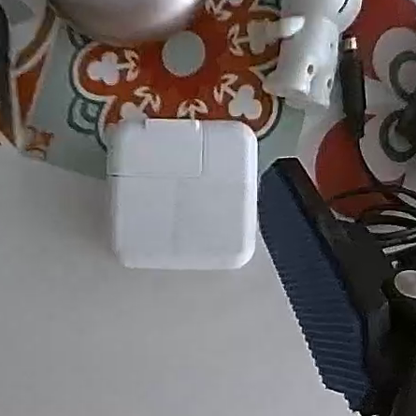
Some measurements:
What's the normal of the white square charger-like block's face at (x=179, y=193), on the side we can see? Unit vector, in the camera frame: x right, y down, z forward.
x=0.06, y=0.02, z=-1.00
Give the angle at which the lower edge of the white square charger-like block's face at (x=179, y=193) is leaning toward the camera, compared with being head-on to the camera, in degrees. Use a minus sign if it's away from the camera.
0
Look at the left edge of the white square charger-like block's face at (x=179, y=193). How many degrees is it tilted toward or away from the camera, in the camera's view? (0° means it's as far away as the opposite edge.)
toward by 1°
